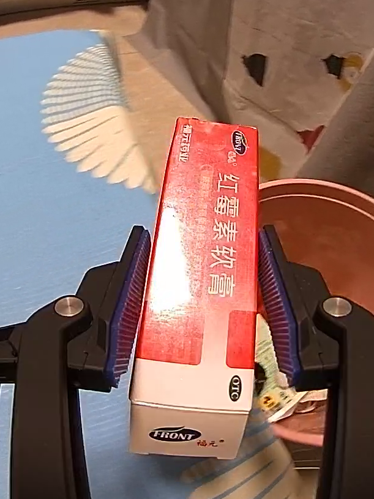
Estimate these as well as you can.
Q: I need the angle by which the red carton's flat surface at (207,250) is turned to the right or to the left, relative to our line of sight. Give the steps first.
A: Normal (right, down, forward): x=0.07, y=-0.42, z=-0.91
Result: To the right by 7 degrees
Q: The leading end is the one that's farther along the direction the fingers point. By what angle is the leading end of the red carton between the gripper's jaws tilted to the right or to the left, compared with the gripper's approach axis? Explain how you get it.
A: Ends: upper (212,120); lower (187,459)
Axis, lower to upper (right, down, forward): x=0.09, y=-0.89, z=0.44
Fingers: x=0.03, y=-0.53, z=0.85
Result: To the right by 4 degrees
